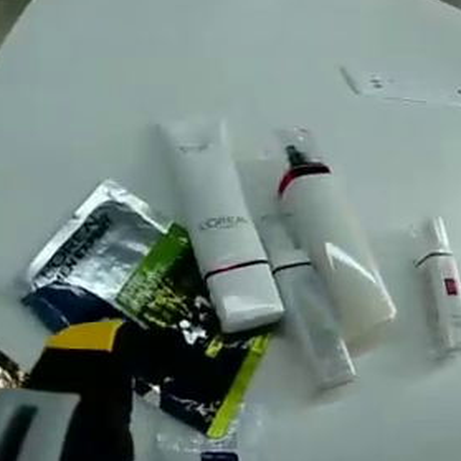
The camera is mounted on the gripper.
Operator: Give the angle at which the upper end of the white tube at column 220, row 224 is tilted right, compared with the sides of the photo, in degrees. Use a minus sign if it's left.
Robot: -16
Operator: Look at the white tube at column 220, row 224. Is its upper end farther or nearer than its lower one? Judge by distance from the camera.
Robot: Farther
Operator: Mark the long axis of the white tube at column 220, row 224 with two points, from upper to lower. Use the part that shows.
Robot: column 193, row 116 and column 255, row 330
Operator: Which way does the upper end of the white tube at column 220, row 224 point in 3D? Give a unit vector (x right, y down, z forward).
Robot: [-0.25, -0.82, 0.52]
